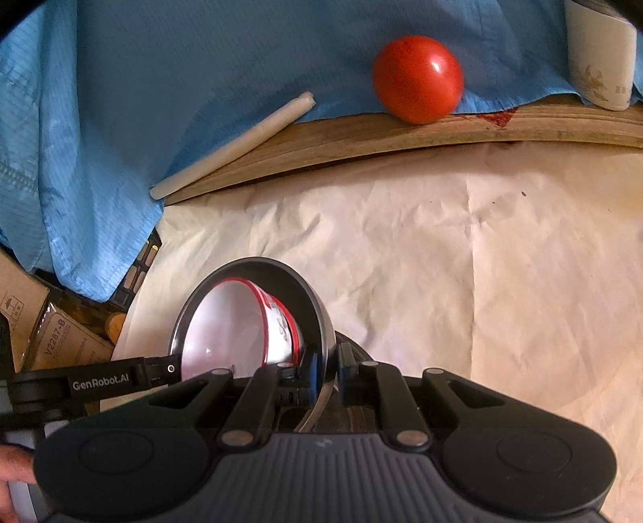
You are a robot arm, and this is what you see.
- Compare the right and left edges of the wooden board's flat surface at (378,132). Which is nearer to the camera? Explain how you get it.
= Normal (right, down, forward): (-0.45, -0.39, -0.80)
Result: The right edge.
